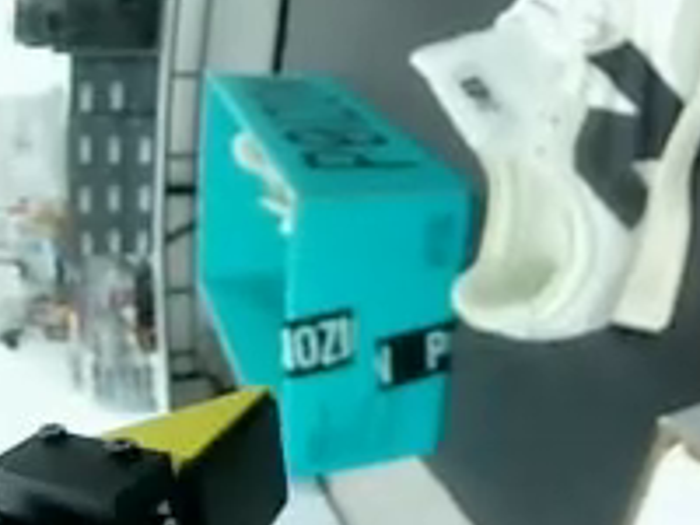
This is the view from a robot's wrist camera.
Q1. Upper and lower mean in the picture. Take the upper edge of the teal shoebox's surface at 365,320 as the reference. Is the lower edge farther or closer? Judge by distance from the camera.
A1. Farther

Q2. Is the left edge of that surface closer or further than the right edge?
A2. Closer

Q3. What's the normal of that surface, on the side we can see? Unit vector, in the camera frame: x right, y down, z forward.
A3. x=0.37, y=0.42, z=-0.83

